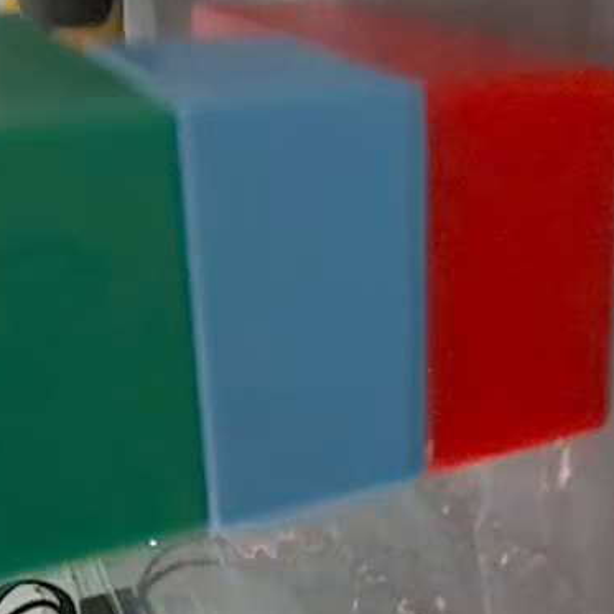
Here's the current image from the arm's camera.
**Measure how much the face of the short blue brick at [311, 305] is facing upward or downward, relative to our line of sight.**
17° down.

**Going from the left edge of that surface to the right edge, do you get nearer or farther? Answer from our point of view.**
Farther.

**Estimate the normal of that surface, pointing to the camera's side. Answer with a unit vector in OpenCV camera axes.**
(0.31, 0.28, -0.91)

